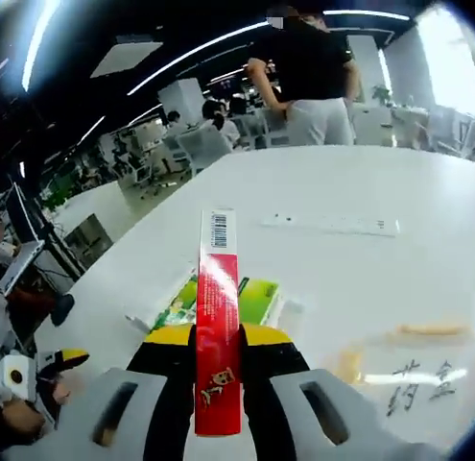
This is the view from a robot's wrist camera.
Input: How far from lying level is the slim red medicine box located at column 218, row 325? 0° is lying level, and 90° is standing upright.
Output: 21 deg
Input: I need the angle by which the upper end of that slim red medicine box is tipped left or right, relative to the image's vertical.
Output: 0 deg
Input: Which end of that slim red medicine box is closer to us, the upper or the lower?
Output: lower
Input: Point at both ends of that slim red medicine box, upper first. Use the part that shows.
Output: column 218, row 209 and column 217, row 436
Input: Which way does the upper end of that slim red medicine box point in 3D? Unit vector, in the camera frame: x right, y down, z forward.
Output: [-0.05, -0.83, 0.56]
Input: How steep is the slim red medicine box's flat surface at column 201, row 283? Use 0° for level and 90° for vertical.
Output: 33 deg
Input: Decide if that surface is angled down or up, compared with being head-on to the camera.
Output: up
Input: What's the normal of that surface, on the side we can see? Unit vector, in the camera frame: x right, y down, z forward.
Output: [0.19, -0.55, -0.81]
